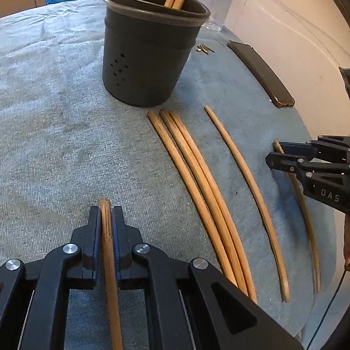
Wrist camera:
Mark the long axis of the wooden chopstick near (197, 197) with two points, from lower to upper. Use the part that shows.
(232, 287) and (149, 111)

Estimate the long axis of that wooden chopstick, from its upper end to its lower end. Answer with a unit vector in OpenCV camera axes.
(0.46, 0.87, -0.15)

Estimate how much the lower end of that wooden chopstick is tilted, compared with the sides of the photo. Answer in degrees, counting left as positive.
-25

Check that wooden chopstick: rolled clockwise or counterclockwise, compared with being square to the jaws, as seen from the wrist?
counterclockwise

